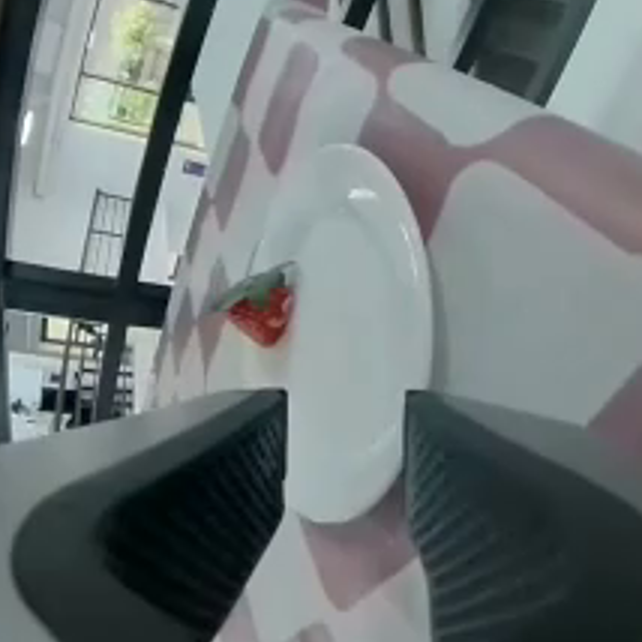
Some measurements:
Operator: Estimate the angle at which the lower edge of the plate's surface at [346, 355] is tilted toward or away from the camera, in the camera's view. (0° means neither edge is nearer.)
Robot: 0°.
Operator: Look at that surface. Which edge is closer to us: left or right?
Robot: Right.
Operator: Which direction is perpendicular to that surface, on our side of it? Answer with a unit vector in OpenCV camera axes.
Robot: x=-0.89, y=-0.04, z=-0.46
